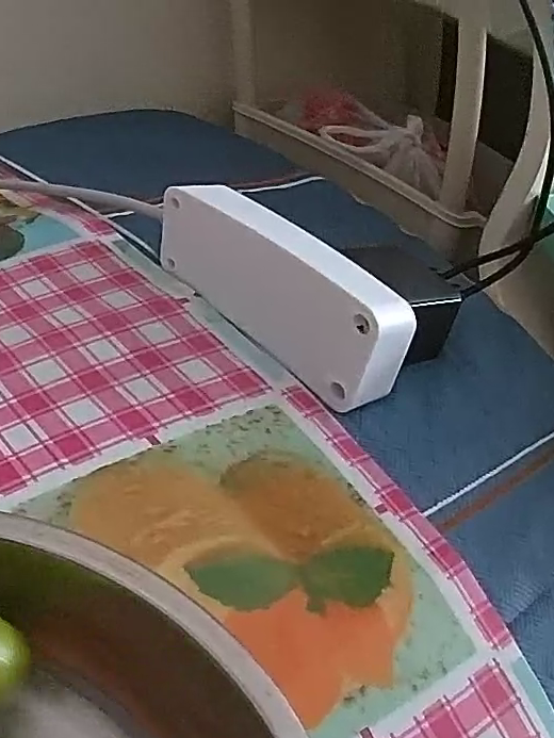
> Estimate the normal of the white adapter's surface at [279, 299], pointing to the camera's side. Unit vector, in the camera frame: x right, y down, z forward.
(-0.67, 0.21, -0.72)
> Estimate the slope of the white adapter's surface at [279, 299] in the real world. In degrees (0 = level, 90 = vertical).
82°
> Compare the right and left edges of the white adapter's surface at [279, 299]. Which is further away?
left
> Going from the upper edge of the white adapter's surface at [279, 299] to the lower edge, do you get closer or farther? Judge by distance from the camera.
farther
